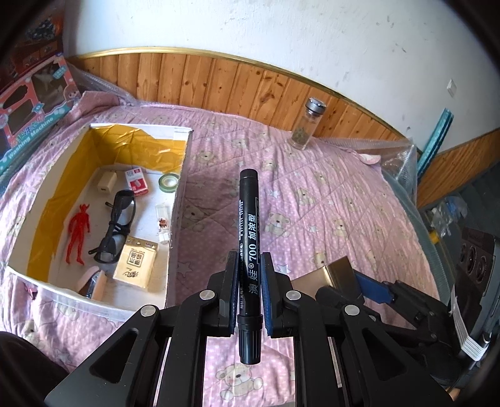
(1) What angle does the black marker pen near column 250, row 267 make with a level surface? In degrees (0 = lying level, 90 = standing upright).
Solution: 16 deg
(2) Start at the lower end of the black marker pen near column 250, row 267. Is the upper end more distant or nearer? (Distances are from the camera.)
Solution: More distant
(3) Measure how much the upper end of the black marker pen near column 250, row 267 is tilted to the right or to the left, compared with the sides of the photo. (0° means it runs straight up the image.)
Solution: 1 deg to the left
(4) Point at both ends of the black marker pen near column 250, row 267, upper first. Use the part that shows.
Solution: column 248, row 168 and column 250, row 364
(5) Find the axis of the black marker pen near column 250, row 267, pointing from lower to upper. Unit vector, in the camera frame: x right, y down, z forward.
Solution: (-0.01, -0.90, 0.43)
